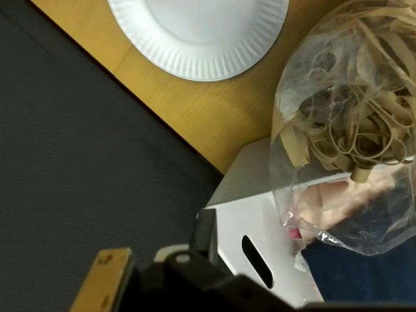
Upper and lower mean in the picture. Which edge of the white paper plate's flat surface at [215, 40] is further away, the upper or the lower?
the lower edge
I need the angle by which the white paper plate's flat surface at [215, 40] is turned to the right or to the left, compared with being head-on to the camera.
23 deg to the left
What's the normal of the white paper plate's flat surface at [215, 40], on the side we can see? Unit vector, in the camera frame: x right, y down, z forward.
(-0.40, 0.48, -0.78)
